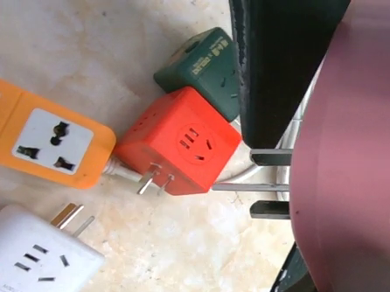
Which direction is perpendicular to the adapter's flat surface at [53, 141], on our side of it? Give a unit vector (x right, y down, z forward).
(0.40, -0.01, -0.92)
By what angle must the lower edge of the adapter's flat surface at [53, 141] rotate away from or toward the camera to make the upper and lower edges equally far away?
turn it 1 degree away from the camera
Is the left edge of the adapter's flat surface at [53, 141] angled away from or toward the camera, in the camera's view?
toward the camera
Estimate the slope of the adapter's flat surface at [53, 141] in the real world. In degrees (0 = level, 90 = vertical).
1 degree
